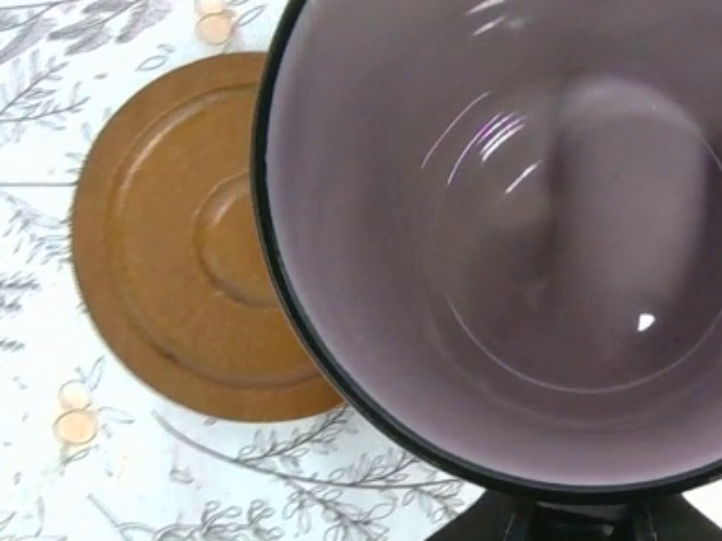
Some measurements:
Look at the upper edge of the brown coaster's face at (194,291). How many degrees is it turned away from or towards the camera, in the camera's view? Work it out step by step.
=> Normal (right, down, forward): x=-0.21, y=-0.14, z=-0.97
Result: away from the camera by 7 deg
